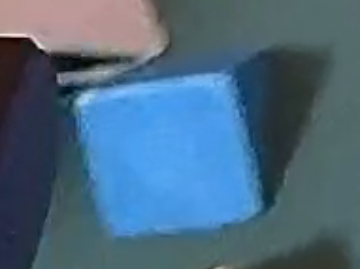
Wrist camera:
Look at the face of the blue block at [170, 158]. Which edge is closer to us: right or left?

Right.

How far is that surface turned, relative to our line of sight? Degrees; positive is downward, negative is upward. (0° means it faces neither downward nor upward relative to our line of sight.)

17

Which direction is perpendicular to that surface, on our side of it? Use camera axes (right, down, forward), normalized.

(-0.33, 0.25, -0.91)

